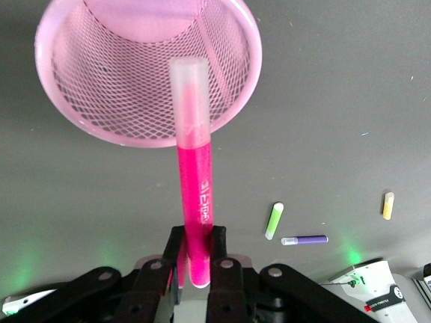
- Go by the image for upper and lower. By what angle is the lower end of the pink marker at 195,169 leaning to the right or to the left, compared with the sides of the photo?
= 3° to the right
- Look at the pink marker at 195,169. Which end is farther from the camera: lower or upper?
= The lower end
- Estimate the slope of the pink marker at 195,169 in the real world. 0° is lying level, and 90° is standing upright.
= 23°
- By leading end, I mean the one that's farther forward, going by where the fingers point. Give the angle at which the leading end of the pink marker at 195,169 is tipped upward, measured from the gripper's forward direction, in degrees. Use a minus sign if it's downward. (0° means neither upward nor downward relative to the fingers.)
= -67
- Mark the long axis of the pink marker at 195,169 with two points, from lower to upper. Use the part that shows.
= 201,287 and 189,57
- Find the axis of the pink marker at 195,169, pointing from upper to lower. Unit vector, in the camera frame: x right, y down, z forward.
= [0.01, 0.86, 0.51]
